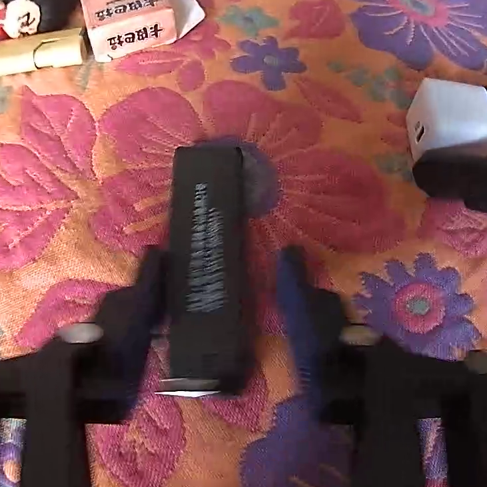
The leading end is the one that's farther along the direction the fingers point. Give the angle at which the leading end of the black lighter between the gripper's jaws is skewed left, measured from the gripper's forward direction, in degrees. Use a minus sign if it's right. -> 3
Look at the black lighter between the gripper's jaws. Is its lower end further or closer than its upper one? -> Closer.
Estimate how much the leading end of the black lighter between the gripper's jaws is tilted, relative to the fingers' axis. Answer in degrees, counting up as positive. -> 32
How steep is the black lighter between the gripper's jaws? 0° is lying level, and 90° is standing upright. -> 7 degrees.
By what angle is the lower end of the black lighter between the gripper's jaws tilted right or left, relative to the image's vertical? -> Right by 3 degrees.
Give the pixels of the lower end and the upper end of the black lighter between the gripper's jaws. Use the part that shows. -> (213, 395) and (202, 144)
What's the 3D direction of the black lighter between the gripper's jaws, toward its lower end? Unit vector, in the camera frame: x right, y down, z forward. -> (0.09, 0.86, -0.50)
